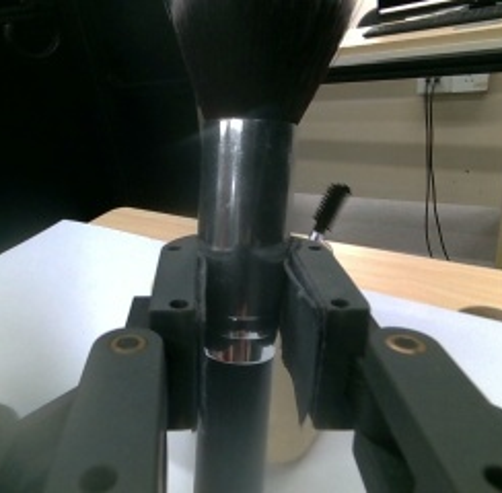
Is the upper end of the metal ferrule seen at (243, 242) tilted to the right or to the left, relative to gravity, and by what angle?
right by 11°
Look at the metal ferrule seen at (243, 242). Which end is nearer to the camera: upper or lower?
upper
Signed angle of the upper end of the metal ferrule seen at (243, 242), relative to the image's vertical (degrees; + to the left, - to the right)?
-2
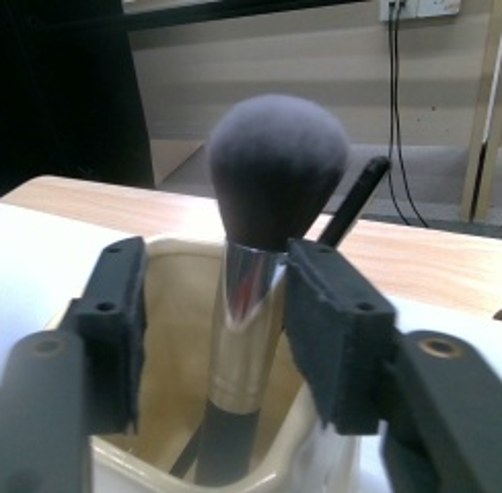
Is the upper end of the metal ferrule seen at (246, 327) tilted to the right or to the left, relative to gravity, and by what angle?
right by 20°
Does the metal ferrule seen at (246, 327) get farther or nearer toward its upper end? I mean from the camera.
nearer
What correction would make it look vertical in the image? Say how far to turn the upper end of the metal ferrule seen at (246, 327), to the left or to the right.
turn it left by 10°
